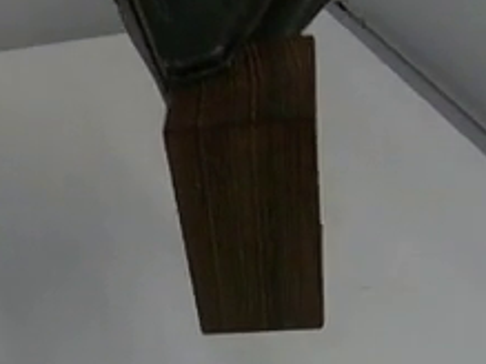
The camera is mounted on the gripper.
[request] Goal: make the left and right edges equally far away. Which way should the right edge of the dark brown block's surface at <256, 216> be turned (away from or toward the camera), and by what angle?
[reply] turn it 3° away from the camera
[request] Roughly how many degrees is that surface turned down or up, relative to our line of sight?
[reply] 35° down
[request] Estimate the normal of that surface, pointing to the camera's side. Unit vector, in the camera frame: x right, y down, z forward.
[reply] [-0.05, 0.54, -0.84]
